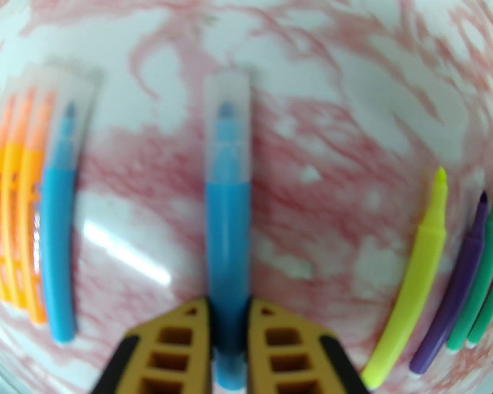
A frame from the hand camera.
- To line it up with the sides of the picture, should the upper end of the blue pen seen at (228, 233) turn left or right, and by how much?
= 0°.
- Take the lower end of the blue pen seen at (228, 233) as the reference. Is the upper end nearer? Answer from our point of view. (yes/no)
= Yes.
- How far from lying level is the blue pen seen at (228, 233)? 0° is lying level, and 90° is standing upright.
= 2°.
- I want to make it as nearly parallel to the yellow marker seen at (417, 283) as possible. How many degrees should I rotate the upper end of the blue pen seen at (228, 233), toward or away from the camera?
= Turn it toward the camera by 1°.
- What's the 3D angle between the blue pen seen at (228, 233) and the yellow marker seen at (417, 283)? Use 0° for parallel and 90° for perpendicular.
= 7°.
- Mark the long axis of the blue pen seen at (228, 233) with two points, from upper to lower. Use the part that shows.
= (229, 70) and (228, 389)
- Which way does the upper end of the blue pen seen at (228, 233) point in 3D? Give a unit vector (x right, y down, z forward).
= x=0.01, y=-1.00, z=-0.10
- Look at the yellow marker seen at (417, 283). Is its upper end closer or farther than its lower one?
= Closer.
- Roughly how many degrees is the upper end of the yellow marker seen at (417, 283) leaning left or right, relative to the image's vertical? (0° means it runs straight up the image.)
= Right by 19°.
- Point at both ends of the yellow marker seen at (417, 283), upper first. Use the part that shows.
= (441, 167) and (365, 387)
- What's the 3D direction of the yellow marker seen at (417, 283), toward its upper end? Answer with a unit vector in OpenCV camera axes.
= x=0.14, y=-0.99, z=-0.11
